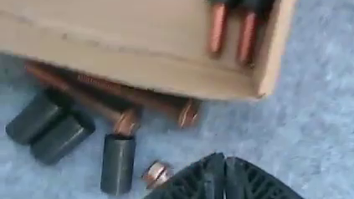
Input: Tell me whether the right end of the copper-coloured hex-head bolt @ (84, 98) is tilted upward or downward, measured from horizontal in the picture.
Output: Downward.
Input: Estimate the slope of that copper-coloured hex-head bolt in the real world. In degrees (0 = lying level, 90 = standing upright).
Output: 2°.
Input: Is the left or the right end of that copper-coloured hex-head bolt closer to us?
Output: The right end.
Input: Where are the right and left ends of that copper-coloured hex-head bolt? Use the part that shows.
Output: (137, 128) and (25, 63)
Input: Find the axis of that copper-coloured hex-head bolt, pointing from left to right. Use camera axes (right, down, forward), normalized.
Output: x=0.84, y=0.51, z=-0.20
